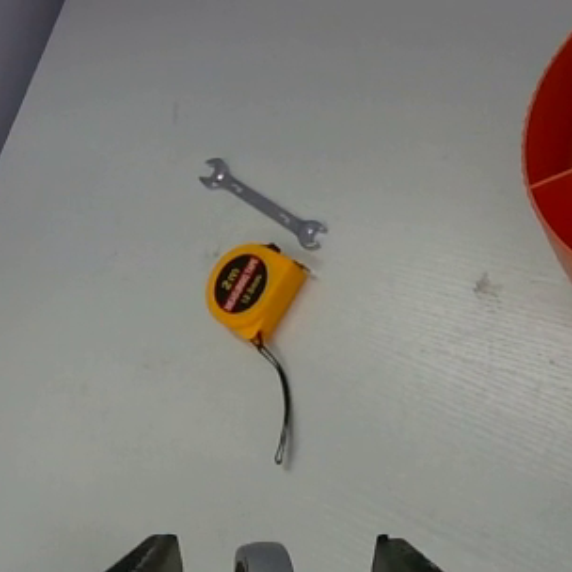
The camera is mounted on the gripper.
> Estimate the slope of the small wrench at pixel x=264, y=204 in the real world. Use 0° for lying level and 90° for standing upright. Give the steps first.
Ends: right x=322, y=241; left x=204, y=167
Axis, left to right (right, down, forward): (0.64, 0.45, -0.63)
Up: (-0.49, -0.37, -0.79)
Result: 1 degree
